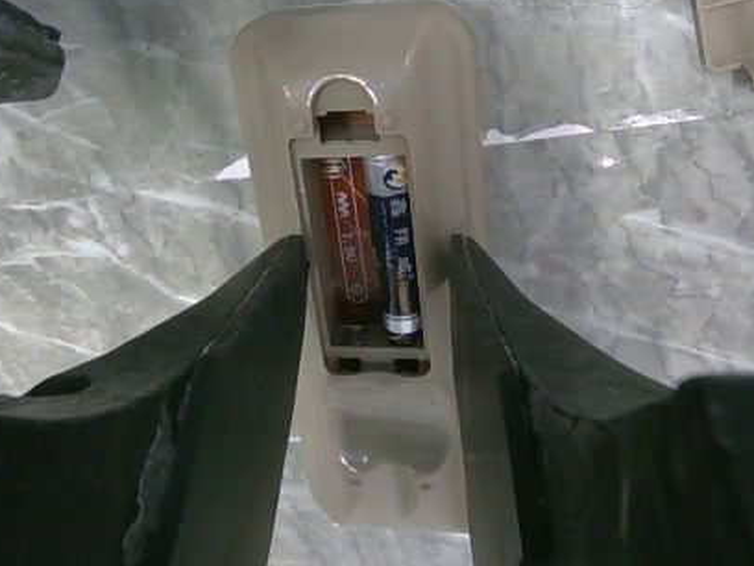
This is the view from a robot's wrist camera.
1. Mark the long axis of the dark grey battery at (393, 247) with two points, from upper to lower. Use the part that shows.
(383, 156) and (404, 341)
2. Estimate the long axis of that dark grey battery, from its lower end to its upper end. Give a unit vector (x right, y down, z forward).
(-0.11, -0.85, -0.51)
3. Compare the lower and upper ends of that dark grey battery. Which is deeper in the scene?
Lower.
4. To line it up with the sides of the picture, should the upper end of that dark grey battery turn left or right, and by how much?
Turn it 6 deg right.
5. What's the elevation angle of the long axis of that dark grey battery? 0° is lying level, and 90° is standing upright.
0 deg.
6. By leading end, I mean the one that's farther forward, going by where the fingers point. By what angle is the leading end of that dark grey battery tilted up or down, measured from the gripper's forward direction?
62 deg up.
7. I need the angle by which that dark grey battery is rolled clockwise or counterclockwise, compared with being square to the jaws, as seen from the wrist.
6 deg counterclockwise.
